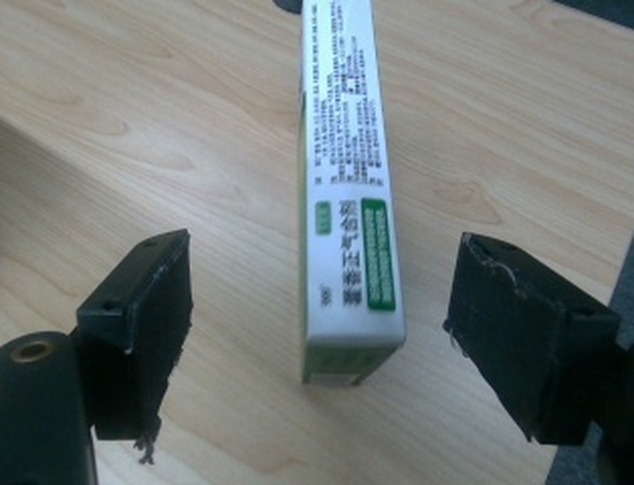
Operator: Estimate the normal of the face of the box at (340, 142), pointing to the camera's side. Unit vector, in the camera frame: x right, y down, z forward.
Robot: (0.04, -0.40, -0.92)
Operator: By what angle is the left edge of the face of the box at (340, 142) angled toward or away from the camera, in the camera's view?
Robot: 6 degrees toward
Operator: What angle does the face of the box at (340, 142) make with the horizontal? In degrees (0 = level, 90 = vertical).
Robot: 2 degrees
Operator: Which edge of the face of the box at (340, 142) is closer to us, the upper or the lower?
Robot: Lower
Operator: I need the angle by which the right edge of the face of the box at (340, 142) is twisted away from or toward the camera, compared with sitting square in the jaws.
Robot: 3 degrees toward
